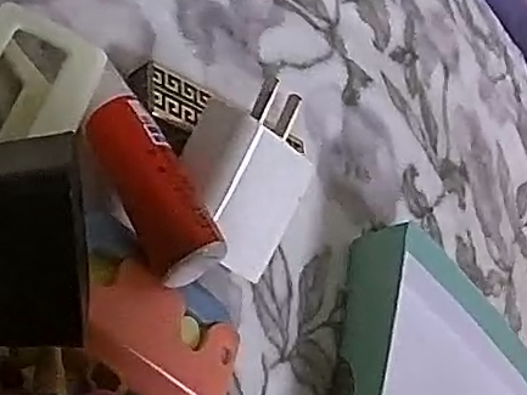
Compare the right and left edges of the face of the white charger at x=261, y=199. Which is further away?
Right.
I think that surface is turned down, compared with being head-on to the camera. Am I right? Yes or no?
Yes.
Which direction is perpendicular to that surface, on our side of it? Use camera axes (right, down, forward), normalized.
(0.59, 0.31, -0.74)
